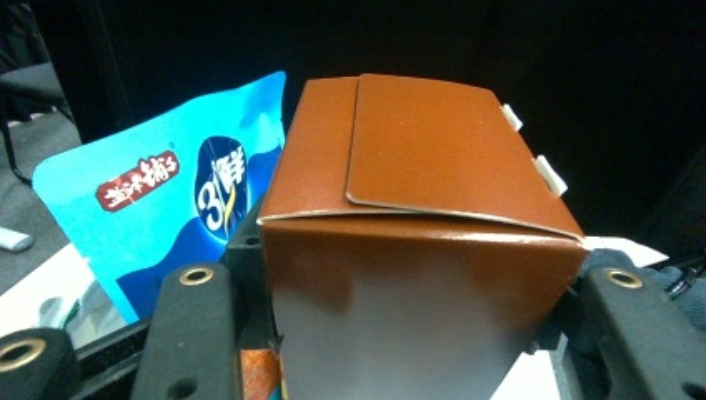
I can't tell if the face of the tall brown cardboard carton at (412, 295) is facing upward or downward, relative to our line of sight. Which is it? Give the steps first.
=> Normal (right, down, forward): [-0.02, 0.60, -0.80]
Result: Down
